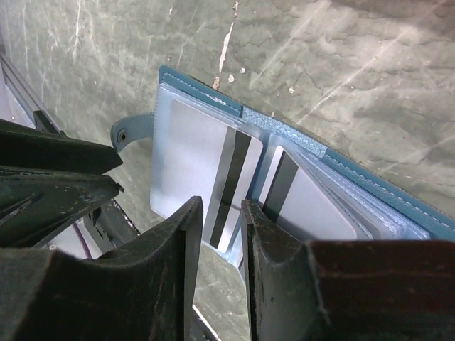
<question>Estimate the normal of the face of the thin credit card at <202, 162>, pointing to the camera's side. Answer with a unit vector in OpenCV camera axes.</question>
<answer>(-0.62, 0.31, -0.72)</answer>
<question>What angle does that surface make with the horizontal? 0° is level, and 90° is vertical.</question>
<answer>6°.</answer>
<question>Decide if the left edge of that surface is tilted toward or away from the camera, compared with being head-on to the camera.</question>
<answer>Away from the camera.</answer>
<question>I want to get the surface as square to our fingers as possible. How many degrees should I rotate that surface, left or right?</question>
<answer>Turn it right by 41°.</answer>
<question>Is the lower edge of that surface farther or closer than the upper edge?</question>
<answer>Farther.</answer>
